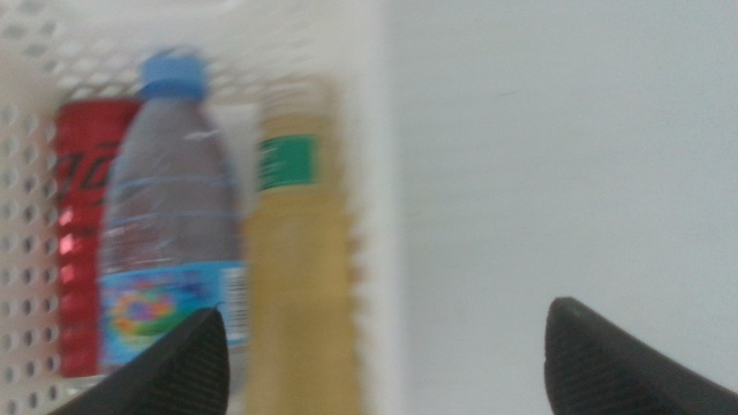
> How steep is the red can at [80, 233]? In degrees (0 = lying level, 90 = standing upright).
2°
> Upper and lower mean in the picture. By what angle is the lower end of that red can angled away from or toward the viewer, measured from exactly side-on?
4° toward
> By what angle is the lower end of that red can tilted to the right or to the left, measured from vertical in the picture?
2° left
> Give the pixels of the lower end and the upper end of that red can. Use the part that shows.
[76, 376] and [84, 93]
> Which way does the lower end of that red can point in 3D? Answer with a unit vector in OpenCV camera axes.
x=0.03, y=0.99, z=-0.11
